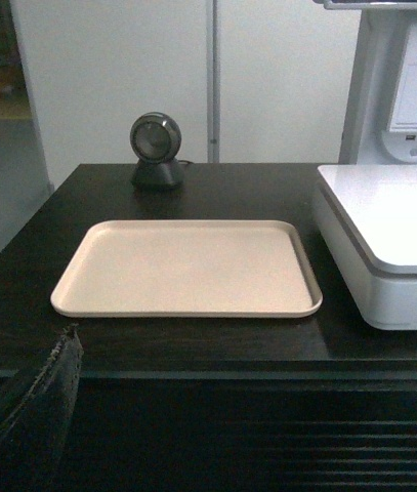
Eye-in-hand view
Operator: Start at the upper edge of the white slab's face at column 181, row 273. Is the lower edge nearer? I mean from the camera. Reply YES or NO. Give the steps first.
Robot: Normal (right, down, forward): x=-0.02, y=-0.87, z=-0.49
Result: YES
